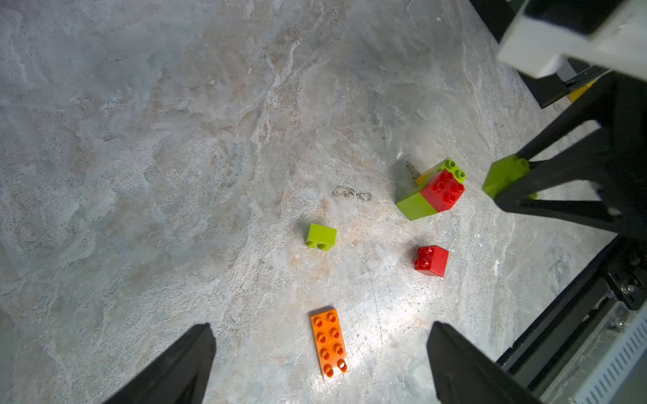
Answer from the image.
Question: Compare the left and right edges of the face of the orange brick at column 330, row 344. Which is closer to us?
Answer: Left

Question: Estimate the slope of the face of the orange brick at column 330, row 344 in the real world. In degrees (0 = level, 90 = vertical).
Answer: 1°

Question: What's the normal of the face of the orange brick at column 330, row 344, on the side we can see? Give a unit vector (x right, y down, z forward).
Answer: x=0.18, y=-0.21, z=-0.96

